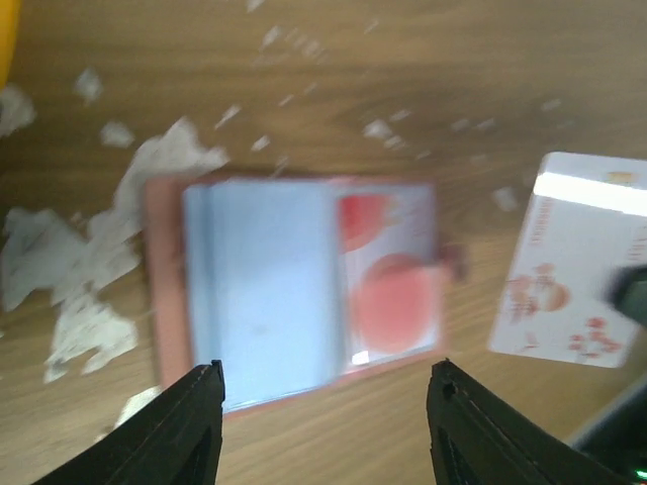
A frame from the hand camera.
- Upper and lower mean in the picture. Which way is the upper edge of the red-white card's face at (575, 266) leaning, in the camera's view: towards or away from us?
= Towards us
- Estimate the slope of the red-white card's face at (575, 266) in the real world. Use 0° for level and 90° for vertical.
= 45 degrees
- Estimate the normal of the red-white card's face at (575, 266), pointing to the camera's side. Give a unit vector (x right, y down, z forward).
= (-0.16, 0.37, -0.92)
